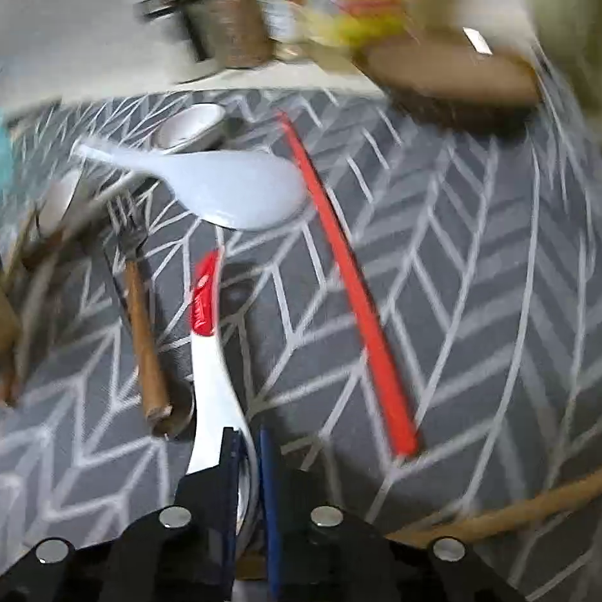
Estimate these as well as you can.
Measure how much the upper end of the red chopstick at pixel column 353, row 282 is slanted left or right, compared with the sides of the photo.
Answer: 20 degrees left
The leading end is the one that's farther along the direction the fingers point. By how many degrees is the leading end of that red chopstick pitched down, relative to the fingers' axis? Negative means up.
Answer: -42
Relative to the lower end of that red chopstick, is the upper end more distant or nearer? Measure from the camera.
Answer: more distant
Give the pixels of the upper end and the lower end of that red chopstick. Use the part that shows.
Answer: column 281, row 112 and column 408, row 458
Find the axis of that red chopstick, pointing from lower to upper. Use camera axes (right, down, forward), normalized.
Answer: (-0.20, -0.78, 0.60)
